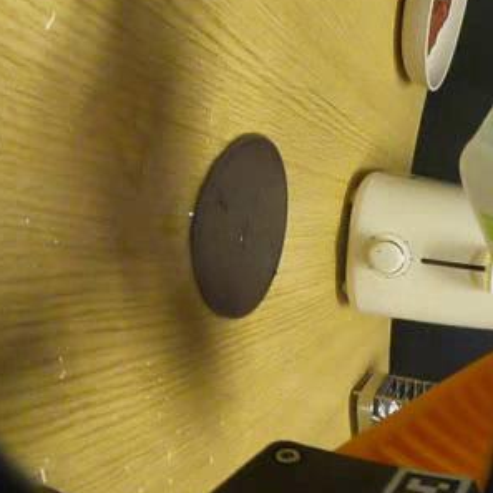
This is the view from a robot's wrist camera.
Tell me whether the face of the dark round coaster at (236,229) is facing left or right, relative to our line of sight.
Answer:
Right.
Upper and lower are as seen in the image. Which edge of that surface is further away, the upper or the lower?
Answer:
Lower.
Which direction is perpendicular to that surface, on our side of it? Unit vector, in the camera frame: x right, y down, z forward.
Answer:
[0.87, 0.14, -0.48]
